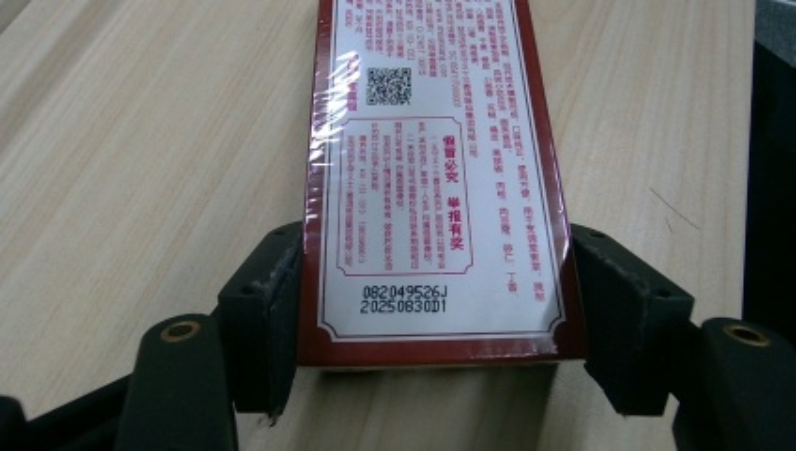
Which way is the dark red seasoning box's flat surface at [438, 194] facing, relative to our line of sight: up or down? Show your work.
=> Normal (right, down, forward): (0.00, -0.33, -0.95)
Result: up
